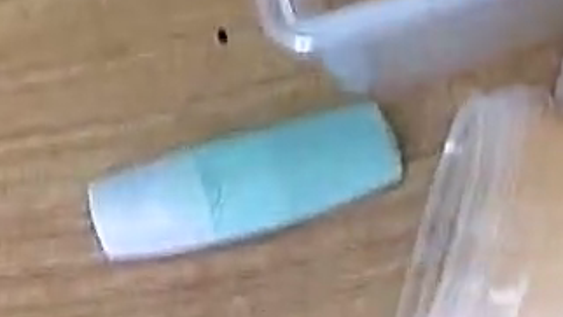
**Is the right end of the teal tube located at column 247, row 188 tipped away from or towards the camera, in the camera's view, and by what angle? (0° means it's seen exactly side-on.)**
towards by 4 degrees

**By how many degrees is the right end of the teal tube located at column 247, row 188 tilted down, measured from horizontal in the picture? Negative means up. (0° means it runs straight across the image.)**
-17

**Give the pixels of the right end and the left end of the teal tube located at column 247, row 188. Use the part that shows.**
column 398, row 136 and column 93, row 230

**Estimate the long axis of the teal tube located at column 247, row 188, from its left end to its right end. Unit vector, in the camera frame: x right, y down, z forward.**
x=0.94, y=-0.34, z=-0.03

